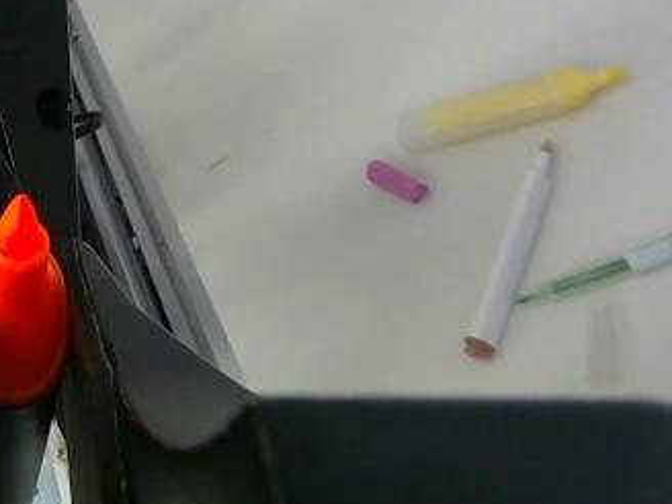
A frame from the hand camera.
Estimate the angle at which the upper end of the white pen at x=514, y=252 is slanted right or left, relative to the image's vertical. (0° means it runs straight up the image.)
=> Right by 19°.
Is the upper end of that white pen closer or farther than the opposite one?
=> Farther.
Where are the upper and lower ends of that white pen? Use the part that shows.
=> x=551, y=143 and x=478, y=359
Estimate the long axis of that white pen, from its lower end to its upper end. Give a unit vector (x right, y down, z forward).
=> (0.35, -0.89, 0.30)
